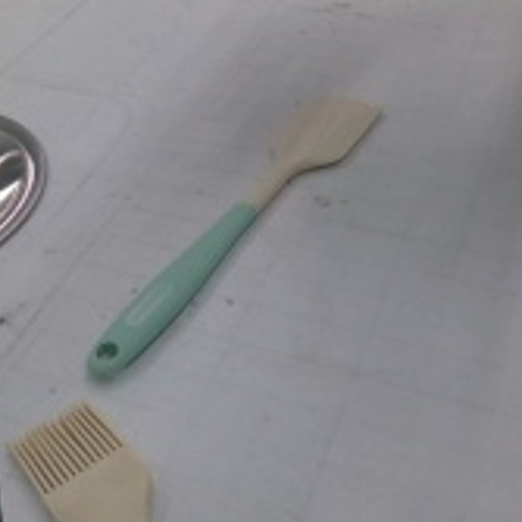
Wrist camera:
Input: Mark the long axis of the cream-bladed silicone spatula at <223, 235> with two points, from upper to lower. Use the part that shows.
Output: <361, 87> and <94, 374>
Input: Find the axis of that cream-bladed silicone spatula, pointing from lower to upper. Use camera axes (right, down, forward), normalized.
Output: [0.49, -0.57, 0.66]
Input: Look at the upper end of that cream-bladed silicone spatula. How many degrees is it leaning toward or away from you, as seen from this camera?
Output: 45° away
